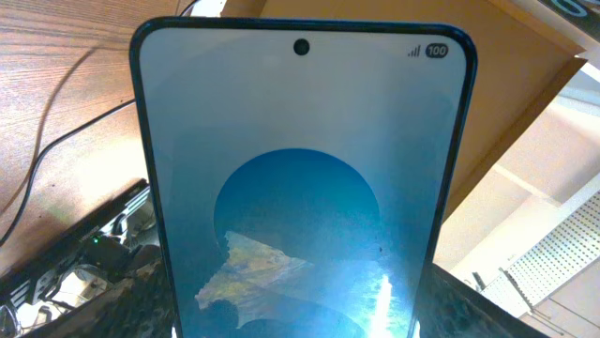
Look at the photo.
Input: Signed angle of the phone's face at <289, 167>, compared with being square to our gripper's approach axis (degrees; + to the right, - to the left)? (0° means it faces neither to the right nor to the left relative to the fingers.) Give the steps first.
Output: Normal (right, down, forward): [-0.01, 0.33, -0.94]
Fingers: [0.00, -0.44, 0.90]
Result: 0
